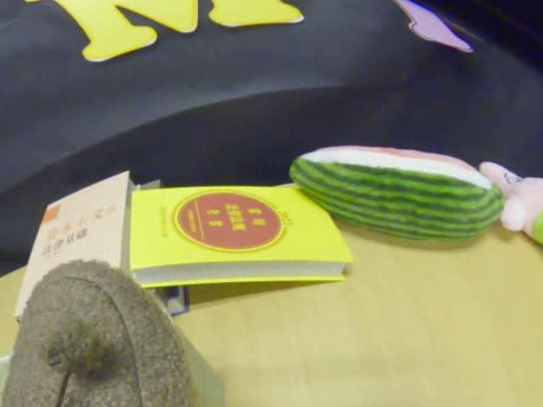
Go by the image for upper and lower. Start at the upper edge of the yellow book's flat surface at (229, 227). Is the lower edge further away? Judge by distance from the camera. Nope.
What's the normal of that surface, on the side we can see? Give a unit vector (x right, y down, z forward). [0.17, -0.82, -0.54]
